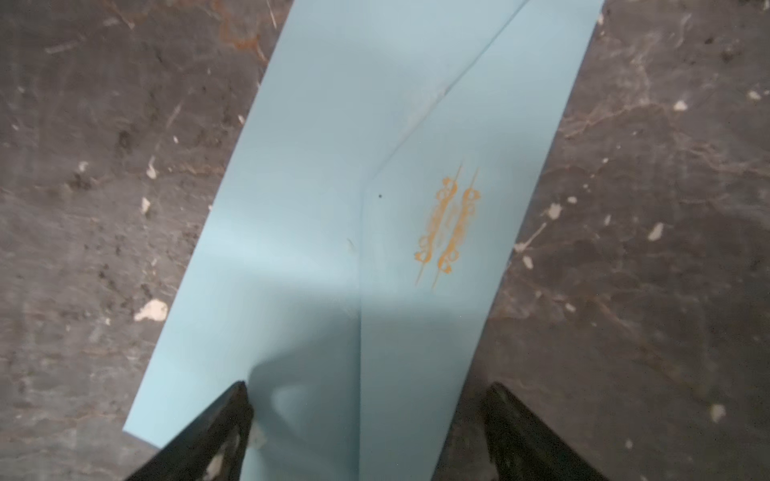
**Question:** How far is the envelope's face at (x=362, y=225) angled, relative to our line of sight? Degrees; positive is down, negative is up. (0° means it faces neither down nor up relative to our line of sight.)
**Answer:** -6

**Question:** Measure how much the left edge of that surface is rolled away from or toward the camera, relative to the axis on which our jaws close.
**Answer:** 3° away

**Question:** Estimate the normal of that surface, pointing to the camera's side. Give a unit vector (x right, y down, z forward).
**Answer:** x=0.02, y=-0.06, z=-1.00

